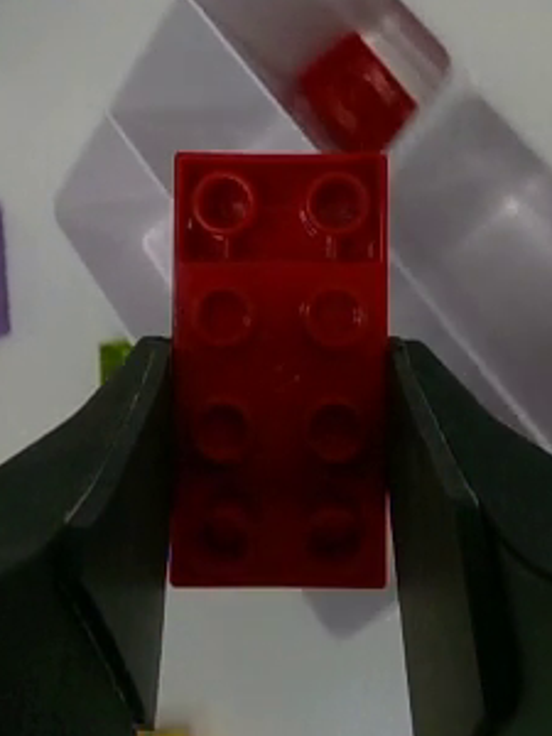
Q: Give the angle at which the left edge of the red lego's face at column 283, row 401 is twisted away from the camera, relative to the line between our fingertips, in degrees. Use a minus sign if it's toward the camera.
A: -1
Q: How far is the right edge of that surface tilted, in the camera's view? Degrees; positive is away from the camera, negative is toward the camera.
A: 0
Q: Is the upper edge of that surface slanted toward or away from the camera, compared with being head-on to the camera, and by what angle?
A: 10 degrees toward
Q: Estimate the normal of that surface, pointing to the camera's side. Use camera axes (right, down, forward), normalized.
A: x=0.00, y=0.13, z=-0.99
